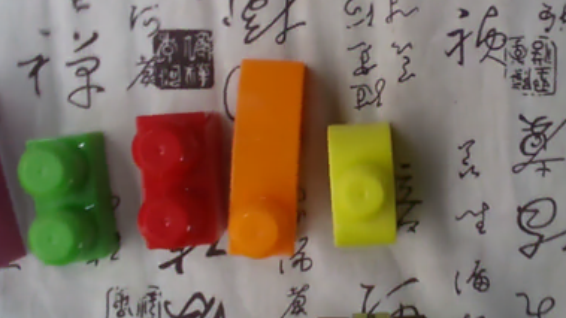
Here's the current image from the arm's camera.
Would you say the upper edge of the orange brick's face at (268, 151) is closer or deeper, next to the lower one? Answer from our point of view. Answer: Deeper
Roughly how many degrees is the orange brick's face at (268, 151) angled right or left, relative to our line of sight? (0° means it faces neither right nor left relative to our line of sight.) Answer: Left by 4°
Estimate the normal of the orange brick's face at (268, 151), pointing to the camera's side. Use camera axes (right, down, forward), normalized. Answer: [-0.05, -0.17, -0.98]
